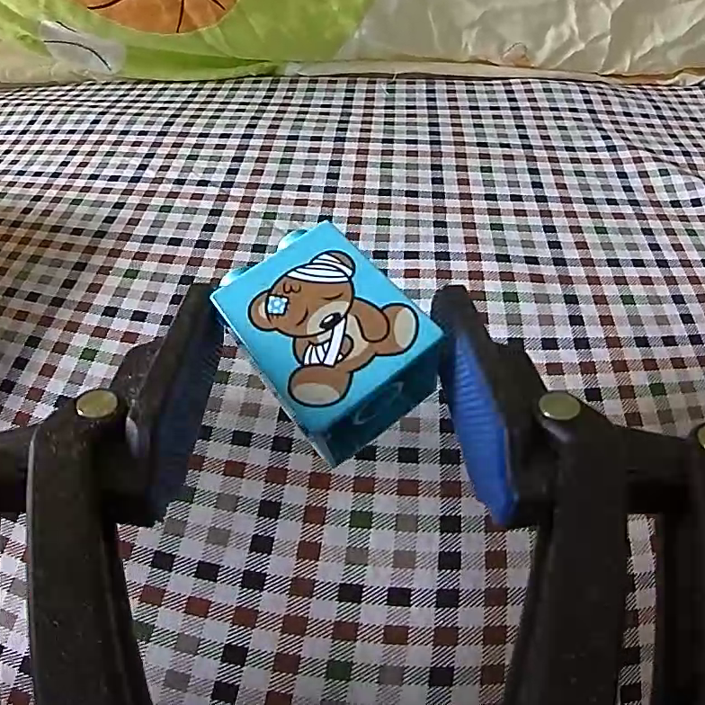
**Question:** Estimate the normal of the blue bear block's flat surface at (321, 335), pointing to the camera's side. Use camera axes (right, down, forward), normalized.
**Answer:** x=-0.08, y=-0.42, z=-0.90

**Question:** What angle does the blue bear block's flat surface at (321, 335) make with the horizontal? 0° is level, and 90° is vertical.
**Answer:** 13 degrees

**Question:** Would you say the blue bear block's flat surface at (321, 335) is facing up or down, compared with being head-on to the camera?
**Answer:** Up

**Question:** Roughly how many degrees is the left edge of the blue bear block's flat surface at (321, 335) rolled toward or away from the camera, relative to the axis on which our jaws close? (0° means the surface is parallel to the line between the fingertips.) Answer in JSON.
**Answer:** {"direction": "away", "degrees": 7}

